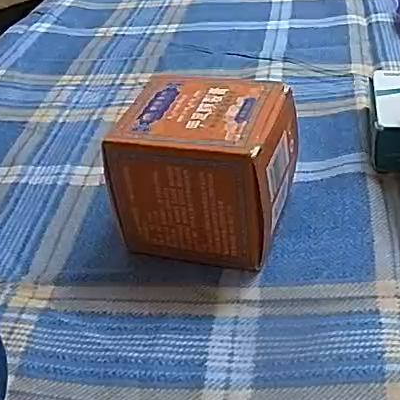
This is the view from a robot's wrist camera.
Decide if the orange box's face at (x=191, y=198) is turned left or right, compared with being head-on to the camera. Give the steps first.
Normal (right, down, forward): x=-0.33, y=0.56, z=-0.76
Result: Left
